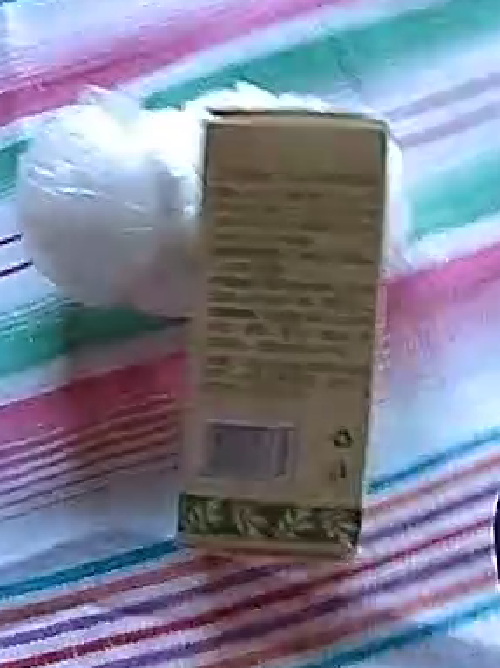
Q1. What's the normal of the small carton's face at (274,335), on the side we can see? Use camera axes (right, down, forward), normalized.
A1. x=-0.08, y=0.13, z=-0.99

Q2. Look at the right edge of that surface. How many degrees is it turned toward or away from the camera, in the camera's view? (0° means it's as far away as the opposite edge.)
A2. toward by 4 degrees

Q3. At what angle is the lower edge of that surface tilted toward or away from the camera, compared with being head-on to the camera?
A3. away by 8 degrees

